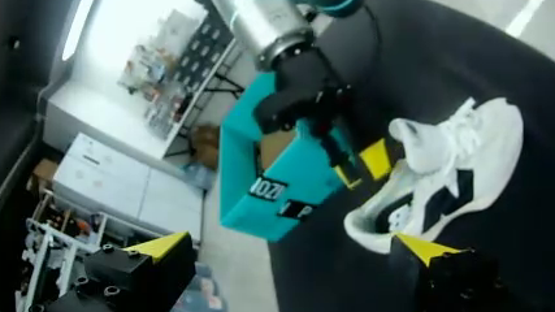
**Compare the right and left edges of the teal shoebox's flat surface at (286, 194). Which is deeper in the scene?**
the right edge

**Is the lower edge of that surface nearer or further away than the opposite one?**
further away

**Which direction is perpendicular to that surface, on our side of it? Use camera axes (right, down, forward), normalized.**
(0.16, 0.64, -0.76)

